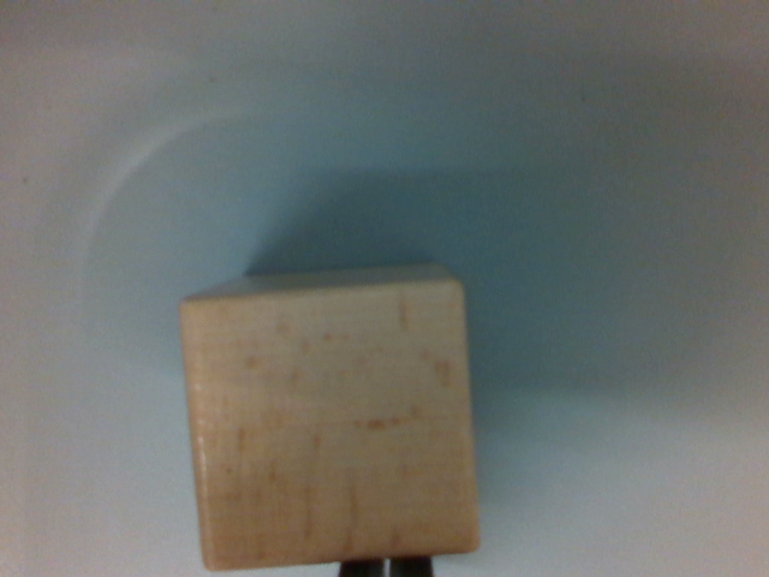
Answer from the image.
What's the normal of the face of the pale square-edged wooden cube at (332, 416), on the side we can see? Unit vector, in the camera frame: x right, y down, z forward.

[-0.02, 0.06, -1.00]

